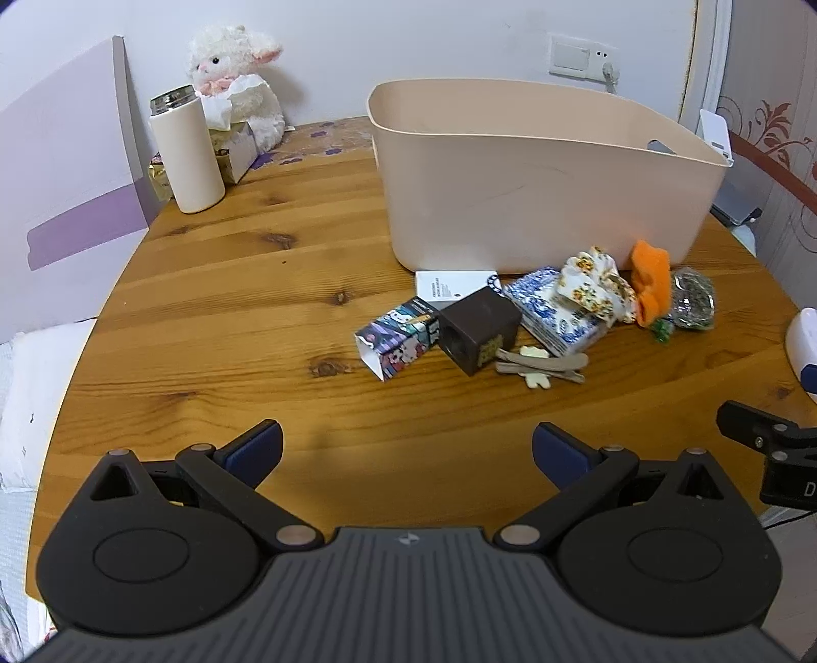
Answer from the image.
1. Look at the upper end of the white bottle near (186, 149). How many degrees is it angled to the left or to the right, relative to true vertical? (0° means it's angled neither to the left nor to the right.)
0 degrees
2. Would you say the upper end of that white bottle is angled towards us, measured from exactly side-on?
Yes
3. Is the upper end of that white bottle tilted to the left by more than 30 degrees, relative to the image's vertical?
No
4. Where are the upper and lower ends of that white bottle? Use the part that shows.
(170, 91) and (206, 208)
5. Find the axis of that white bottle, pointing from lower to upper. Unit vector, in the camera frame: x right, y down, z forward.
x=-0.03, y=-0.66, z=-0.75
